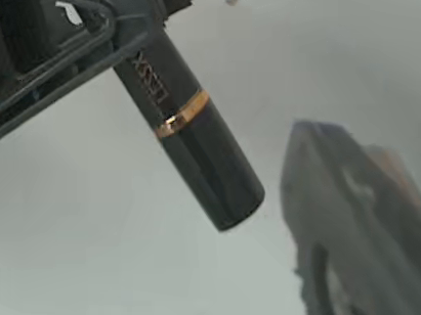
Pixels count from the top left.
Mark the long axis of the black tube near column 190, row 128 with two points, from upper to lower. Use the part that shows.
column 140, row 47 and column 245, row 218
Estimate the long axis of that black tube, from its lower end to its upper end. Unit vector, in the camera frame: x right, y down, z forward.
(-0.52, -0.78, -0.37)
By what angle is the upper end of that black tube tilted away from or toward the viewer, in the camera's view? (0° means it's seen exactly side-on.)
toward by 20 degrees
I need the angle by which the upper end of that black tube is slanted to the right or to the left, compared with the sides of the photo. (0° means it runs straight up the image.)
left by 31 degrees
